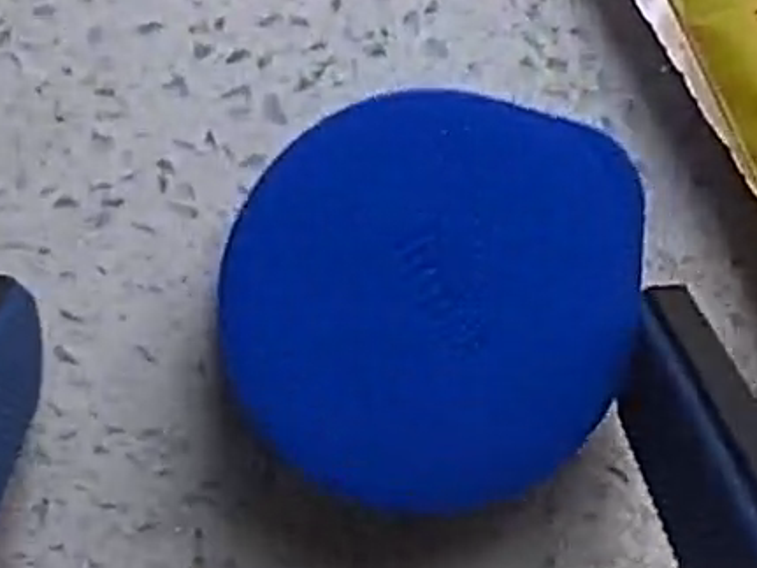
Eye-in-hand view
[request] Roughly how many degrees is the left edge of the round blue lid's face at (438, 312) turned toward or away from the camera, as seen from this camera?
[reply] Toward the camera by 8 deg
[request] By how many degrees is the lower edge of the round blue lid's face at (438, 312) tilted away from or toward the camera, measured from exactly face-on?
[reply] Away from the camera by 3 deg
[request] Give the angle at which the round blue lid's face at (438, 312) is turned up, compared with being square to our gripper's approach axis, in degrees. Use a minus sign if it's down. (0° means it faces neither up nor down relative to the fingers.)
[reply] 28
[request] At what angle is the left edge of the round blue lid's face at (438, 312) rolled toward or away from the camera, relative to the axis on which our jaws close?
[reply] Toward the camera by 1 deg
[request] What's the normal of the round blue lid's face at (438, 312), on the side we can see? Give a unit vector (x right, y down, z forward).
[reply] [0.08, 0.03, -1.00]
